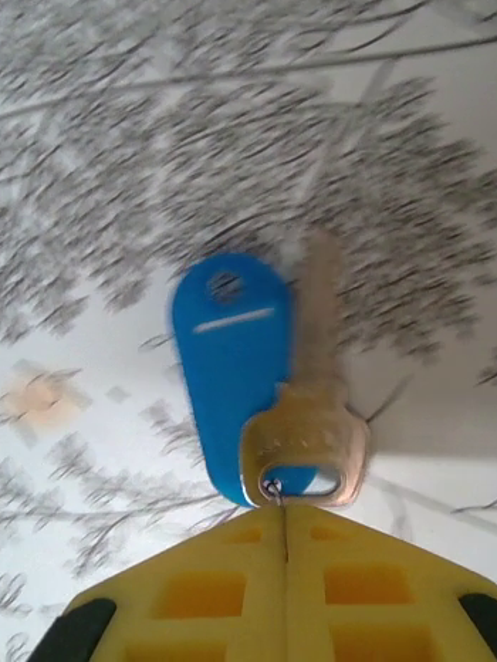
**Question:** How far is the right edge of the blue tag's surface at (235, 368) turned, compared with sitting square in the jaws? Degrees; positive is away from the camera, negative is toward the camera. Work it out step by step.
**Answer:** Normal (right, down, forward): (-0.15, 0.21, -0.97)
Line between the fingertips: (1.00, -0.02, -0.05)
Result: -6

